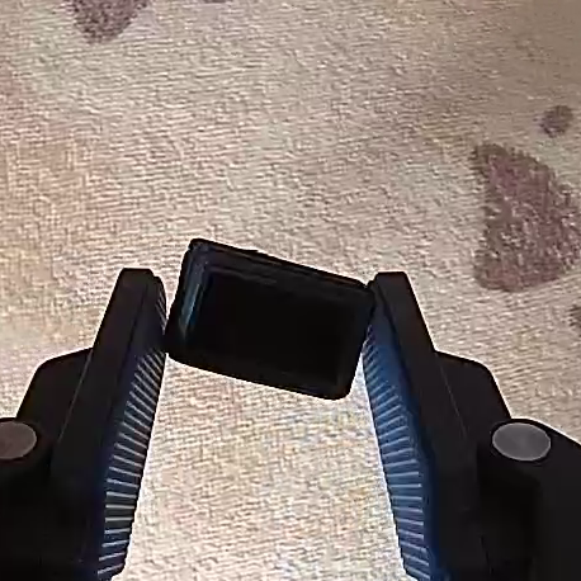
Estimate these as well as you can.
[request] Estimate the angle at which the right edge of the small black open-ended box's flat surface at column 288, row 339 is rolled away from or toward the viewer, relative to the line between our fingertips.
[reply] 6 degrees away
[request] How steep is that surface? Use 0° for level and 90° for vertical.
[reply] 40 degrees
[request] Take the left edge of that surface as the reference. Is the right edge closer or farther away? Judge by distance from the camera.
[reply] Farther away
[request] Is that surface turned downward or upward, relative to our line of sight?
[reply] Down
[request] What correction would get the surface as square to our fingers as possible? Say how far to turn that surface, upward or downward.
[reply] Turn it 5 degrees up
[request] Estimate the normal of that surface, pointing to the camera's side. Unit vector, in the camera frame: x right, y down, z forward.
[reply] x=0.15, y=0.57, z=-0.81
